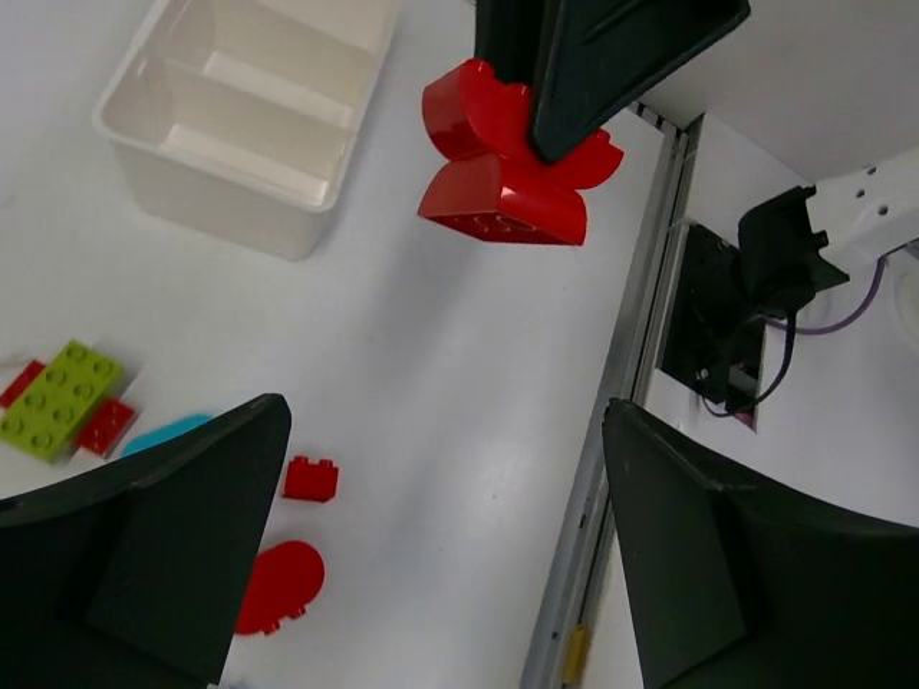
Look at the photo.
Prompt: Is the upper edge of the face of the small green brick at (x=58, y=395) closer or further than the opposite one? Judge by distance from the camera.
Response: Further.

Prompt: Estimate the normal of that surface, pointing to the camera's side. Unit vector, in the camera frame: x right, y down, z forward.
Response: x=0.38, y=-0.36, z=-0.85

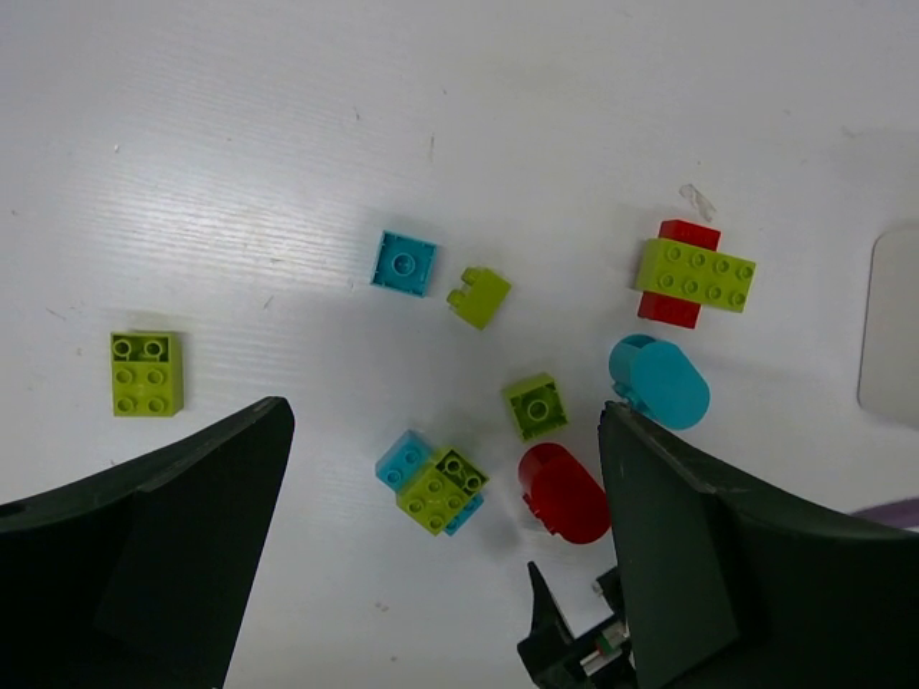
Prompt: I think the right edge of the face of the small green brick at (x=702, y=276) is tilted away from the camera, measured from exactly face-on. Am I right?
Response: Yep.

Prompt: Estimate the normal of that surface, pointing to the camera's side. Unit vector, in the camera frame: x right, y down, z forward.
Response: x=0.14, y=0.15, z=-0.98

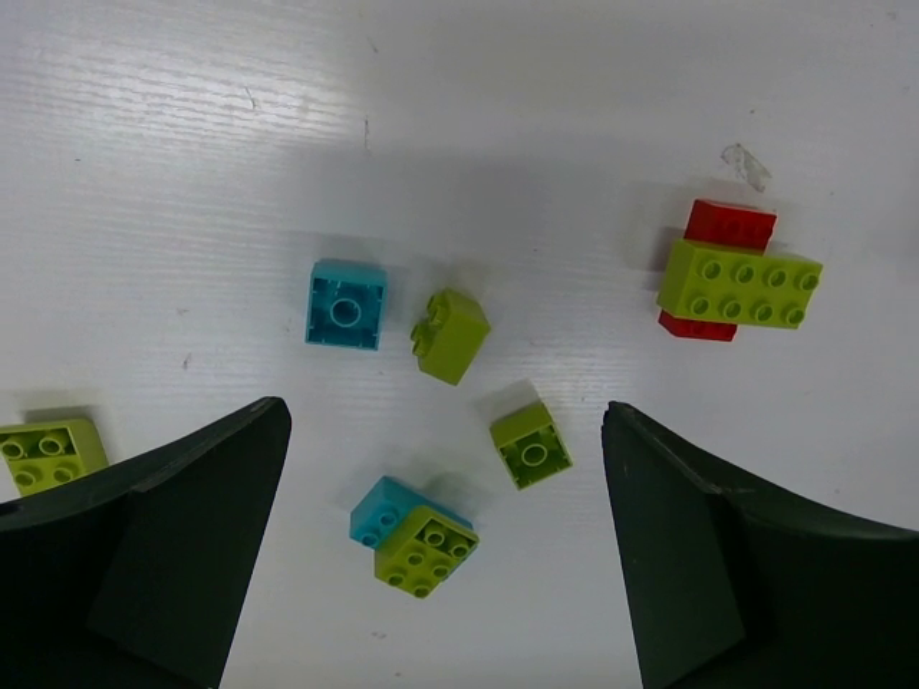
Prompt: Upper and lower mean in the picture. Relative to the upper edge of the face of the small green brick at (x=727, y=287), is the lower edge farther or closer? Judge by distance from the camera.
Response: Farther.

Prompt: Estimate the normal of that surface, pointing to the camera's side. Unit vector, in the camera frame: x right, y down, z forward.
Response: x=0.13, y=0.39, z=-0.91

